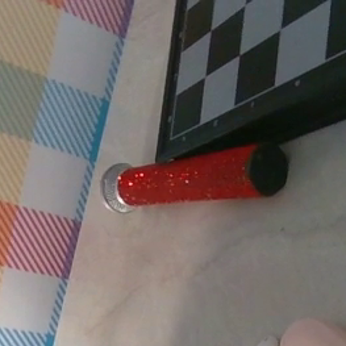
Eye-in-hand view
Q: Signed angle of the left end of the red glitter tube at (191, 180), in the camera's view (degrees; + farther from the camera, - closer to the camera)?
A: 53
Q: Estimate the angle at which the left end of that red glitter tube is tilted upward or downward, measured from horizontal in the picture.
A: down by 7°
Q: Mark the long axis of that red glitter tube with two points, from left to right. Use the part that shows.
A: (101, 191) and (287, 168)
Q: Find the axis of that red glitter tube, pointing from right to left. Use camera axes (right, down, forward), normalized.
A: (-0.60, 0.08, 0.80)
